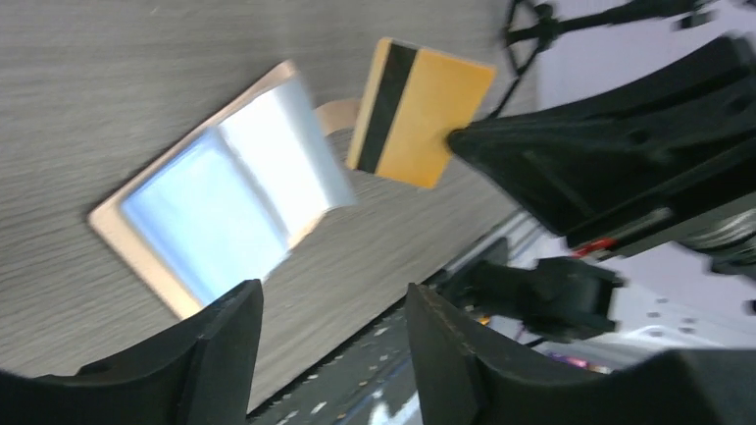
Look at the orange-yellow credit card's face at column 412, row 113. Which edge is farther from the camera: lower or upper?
Lower.

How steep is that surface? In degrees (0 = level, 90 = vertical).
62°.

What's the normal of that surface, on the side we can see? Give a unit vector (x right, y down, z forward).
(-0.01, 0.71, -0.70)

